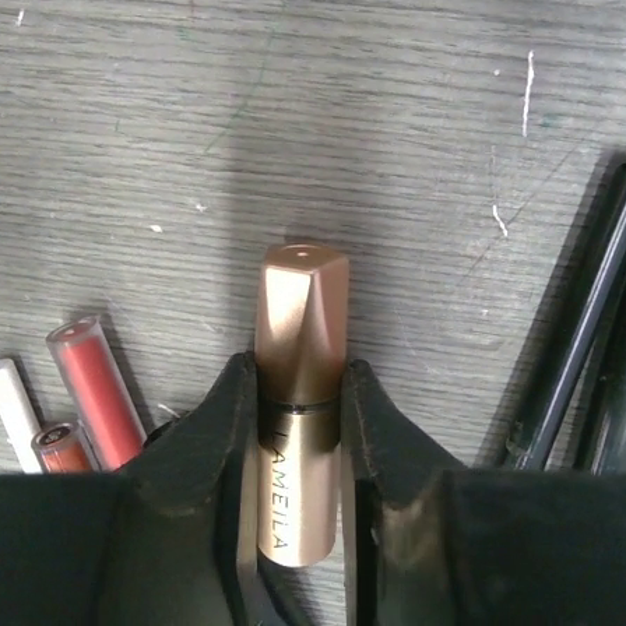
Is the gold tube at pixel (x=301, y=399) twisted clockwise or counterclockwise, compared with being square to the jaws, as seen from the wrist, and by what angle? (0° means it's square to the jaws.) CW by 2°
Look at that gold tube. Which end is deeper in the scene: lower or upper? lower
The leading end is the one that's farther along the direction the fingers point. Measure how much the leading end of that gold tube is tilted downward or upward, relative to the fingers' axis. up by 58°
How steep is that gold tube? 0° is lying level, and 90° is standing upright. 5°
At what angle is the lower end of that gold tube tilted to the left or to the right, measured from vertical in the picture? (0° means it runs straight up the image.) left by 1°
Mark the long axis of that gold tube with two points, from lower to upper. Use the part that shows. (x=297, y=566) and (x=305, y=244)
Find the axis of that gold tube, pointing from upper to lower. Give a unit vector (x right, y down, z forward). (-0.03, 0.94, 0.33)
